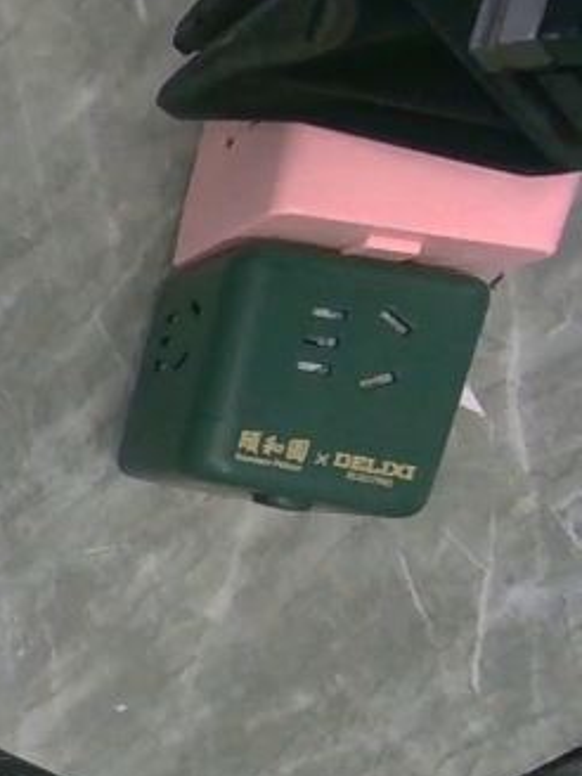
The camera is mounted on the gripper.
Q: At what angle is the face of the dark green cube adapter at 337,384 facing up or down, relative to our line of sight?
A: 5 deg down
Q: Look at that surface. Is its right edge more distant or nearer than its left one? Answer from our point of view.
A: more distant
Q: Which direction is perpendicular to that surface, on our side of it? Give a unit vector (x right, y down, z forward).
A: x=0.43, y=0.08, z=-0.90
